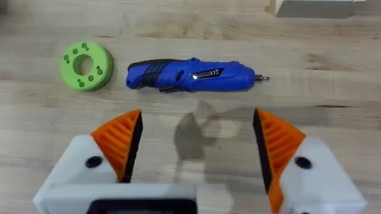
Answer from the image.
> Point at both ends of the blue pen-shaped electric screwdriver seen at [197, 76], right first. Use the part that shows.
[269, 79] and [126, 73]
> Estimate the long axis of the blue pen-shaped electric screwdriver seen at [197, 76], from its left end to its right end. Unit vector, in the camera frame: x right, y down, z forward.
[0.99, 0.07, -0.16]
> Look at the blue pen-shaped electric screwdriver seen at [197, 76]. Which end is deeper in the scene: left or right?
left
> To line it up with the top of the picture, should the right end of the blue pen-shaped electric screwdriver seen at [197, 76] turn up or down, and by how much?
turn it 3° up
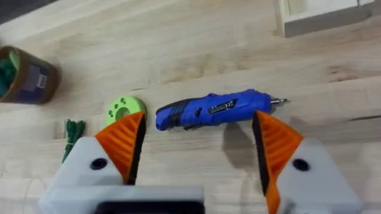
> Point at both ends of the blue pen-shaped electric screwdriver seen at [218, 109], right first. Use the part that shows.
[287, 99] and [155, 119]
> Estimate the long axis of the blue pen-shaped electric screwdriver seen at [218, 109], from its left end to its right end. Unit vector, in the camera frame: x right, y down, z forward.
[0.90, -0.15, -0.41]
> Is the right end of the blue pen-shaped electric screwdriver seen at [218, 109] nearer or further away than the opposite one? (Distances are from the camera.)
nearer
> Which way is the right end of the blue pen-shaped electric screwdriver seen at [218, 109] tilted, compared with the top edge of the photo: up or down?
up
